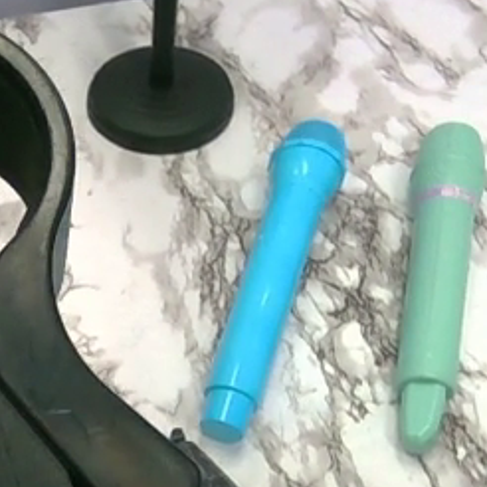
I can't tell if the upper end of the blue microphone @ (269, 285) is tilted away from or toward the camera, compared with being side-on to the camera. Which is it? away from the camera
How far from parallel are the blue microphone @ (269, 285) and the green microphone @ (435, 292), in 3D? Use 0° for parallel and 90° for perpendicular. 4 deg
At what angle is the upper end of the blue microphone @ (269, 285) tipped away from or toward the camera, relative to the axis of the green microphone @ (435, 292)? away from the camera by 1 deg
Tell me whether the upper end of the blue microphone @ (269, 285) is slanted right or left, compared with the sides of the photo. right
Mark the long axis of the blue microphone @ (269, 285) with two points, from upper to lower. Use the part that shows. (323, 121) and (217, 440)
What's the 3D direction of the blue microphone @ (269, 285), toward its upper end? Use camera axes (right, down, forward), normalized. [0.26, -0.74, 0.62]
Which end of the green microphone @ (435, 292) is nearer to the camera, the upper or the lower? the lower end
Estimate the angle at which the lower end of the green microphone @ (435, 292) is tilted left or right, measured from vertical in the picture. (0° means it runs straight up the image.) left by 7 deg
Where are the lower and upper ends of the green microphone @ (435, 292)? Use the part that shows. (414, 454) and (456, 123)
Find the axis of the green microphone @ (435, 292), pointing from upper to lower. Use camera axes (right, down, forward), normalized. [-0.20, 0.76, -0.62]
